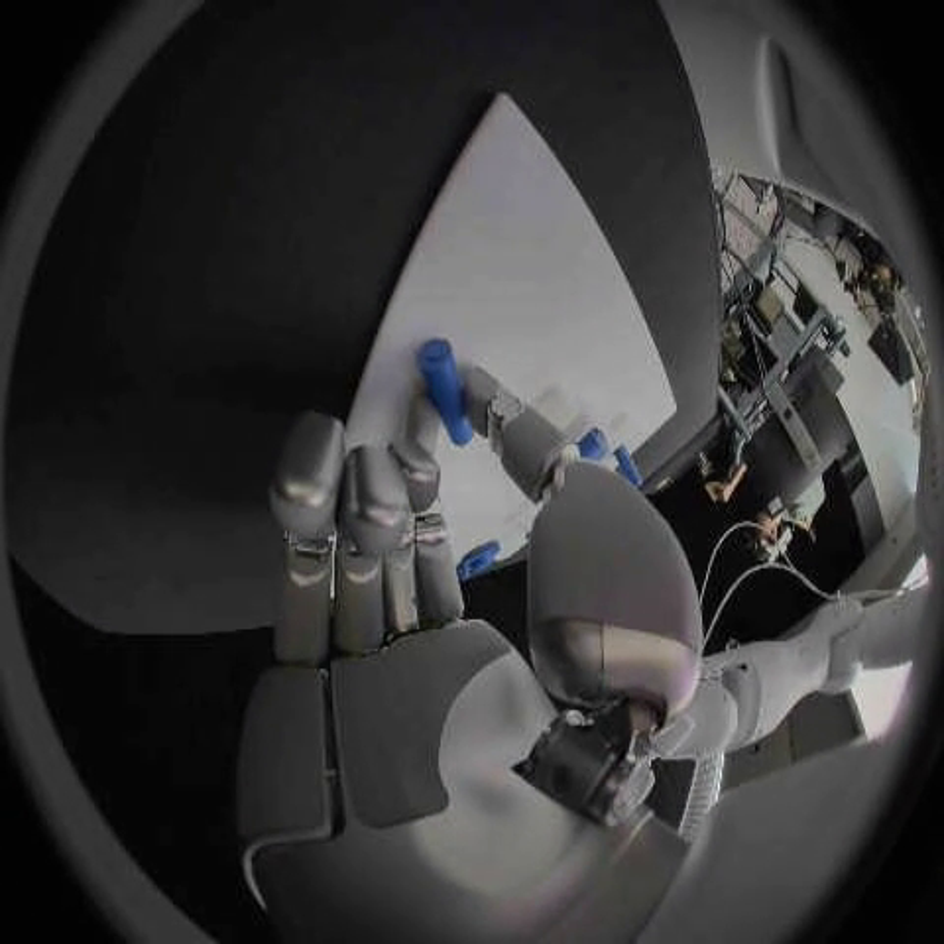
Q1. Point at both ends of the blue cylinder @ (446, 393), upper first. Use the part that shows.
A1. (428, 342) and (464, 444)

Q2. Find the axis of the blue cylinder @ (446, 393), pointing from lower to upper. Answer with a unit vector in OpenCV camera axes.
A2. x=-0.21, y=-0.47, z=-0.86

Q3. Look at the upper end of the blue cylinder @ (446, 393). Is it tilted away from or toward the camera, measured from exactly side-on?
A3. toward the camera

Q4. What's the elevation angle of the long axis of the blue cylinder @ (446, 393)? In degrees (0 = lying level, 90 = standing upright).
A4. 5°

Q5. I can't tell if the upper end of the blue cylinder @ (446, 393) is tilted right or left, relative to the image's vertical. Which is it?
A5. left

